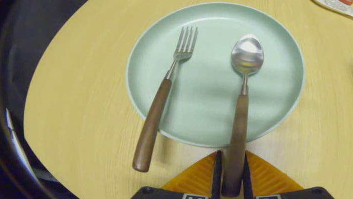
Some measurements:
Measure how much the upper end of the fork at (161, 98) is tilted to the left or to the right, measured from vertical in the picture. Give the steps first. Ends: upper (196, 27); lower (139, 171)
Result: 22° right
